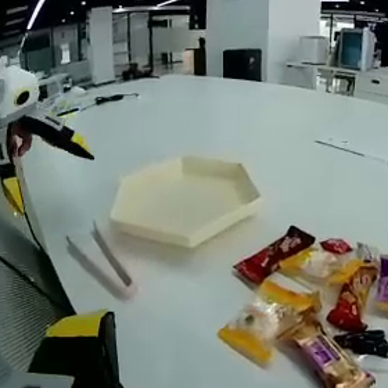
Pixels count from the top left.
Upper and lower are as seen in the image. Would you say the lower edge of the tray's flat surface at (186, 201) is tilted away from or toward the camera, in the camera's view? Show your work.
Normal (right, down, forward): x=-0.12, y=-0.85, z=-0.51
Result: toward
